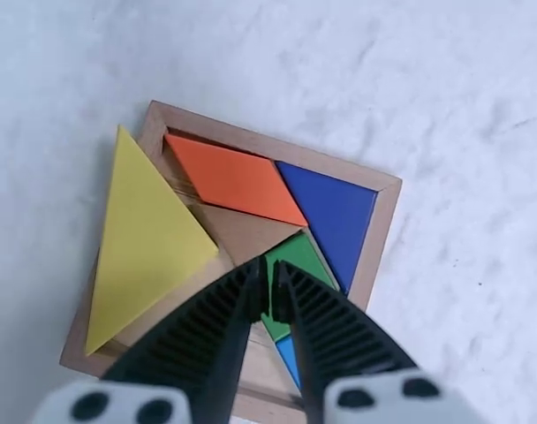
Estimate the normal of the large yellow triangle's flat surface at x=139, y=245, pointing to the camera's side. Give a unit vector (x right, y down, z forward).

(0.08, -0.02, -1.00)

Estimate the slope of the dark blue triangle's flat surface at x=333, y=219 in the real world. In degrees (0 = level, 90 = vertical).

1 deg

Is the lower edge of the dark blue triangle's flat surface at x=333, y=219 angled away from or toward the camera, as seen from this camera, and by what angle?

toward the camera by 1 deg

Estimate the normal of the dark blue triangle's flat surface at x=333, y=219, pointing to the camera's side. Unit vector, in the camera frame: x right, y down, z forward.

(0.02, -0.04, -1.00)

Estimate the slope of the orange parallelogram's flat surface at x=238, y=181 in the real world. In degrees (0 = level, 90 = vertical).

1 deg

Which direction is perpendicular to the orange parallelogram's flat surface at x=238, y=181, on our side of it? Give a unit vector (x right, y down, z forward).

(0.02, -0.03, -1.00)

